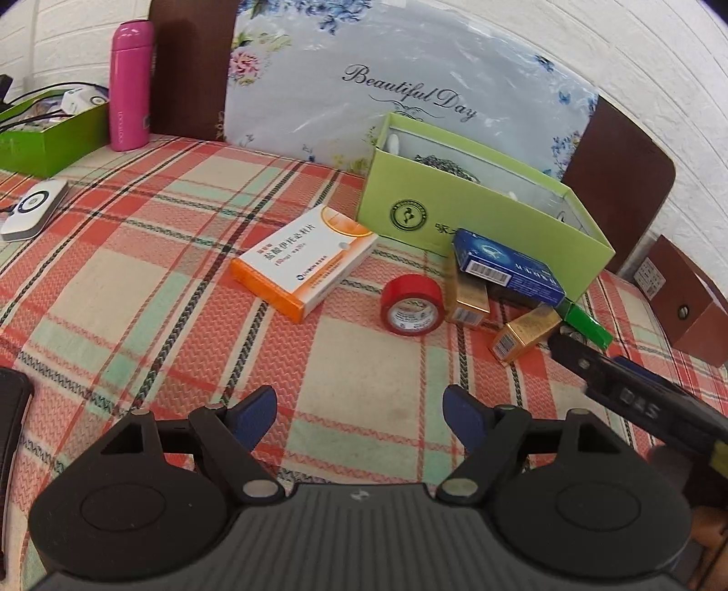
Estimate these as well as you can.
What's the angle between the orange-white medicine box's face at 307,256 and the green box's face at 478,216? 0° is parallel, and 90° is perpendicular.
89 deg

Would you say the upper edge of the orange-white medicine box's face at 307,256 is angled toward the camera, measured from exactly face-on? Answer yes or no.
no

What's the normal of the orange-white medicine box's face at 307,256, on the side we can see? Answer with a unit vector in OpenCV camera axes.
x=0.27, y=-0.65, z=-0.71

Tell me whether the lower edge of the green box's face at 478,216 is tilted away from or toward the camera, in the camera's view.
away

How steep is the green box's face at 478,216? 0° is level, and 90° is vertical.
89 deg

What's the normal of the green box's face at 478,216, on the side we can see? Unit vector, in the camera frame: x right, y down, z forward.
x=-0.15, y=0.68, z=-0.71

